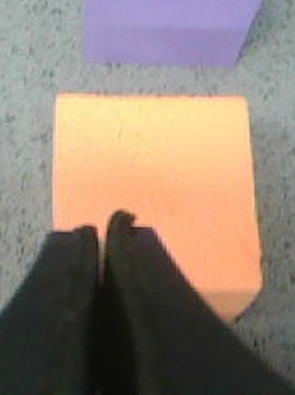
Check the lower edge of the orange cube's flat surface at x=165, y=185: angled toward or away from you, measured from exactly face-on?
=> Toward
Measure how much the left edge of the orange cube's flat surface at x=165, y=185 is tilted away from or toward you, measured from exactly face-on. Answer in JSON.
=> {"direction": "toward", "degrees": 5}
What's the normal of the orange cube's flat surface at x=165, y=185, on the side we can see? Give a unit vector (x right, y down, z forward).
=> [0.06, -0.29, -0.95]
